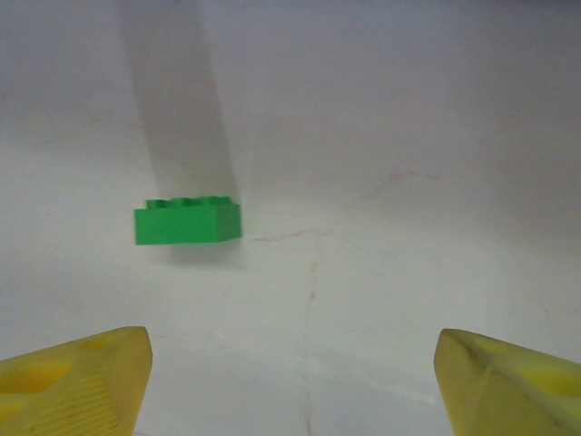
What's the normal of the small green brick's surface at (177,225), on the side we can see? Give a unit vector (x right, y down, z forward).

[-0.25, 0.05, -0.97]

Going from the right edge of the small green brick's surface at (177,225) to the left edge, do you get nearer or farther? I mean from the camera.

Farther.

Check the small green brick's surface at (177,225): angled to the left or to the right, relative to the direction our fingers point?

Left.

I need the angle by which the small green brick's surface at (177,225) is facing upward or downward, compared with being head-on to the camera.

5 deg down.

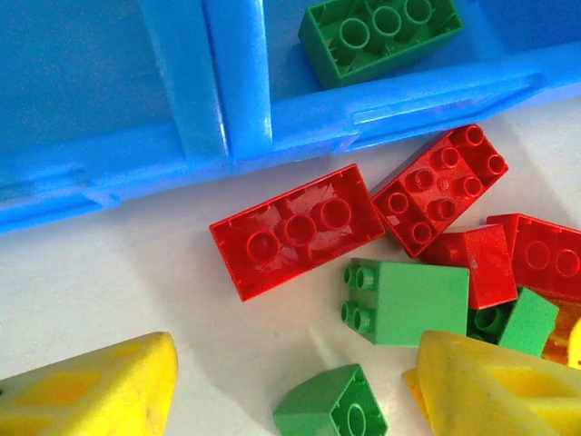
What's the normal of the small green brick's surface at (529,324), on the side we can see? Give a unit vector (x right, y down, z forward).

[0.17, -0.06, -0.98]

